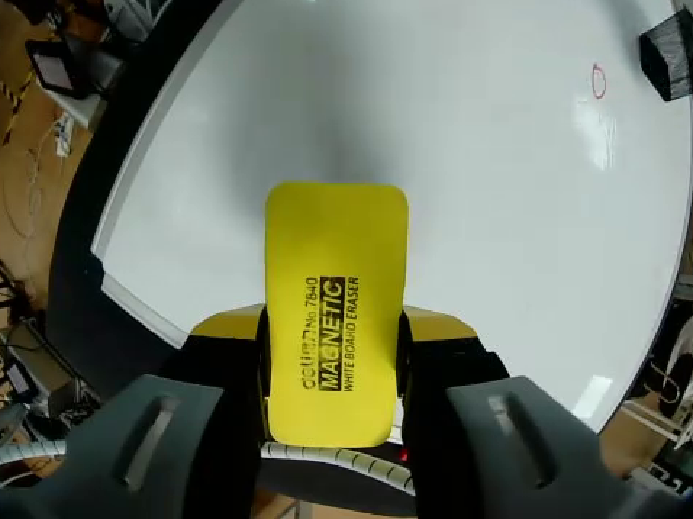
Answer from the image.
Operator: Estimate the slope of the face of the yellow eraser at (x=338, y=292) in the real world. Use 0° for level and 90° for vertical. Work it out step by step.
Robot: Normal (right, down, forward): (0.08, 0.02, -1.00)
Up: (0.05, 0.18, -0.98)
Result: 9 deg
